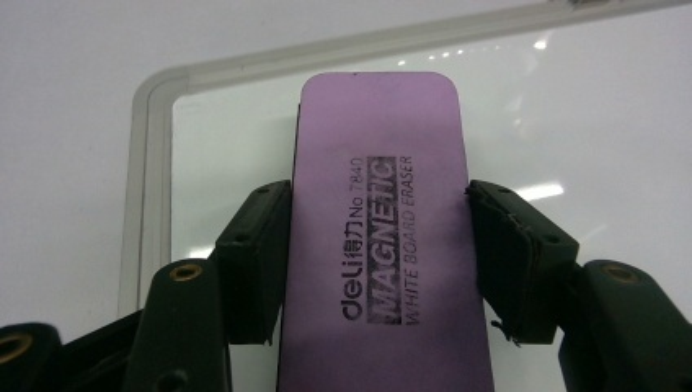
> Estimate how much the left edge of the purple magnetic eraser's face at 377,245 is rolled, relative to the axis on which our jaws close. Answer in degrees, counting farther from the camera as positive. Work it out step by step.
Normal (right, down, forward): x=0.00, y=-0.39, z=-0.92
Line between the fingertips: x=1.00, y=0.01, z=0.00
Result: 0
